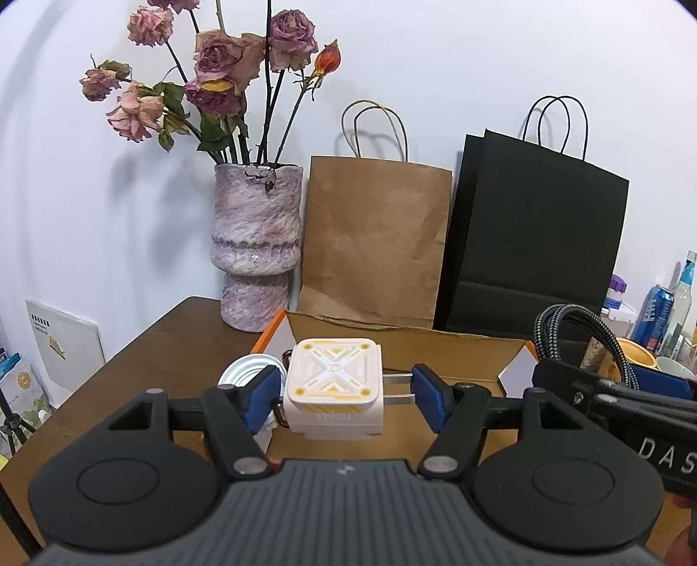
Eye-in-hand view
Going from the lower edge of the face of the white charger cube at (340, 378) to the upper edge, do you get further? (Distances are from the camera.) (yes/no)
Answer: yes
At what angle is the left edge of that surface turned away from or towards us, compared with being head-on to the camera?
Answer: away from us by 6°
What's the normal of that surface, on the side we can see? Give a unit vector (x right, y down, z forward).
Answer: (-0.06, -0.84, -0.54)
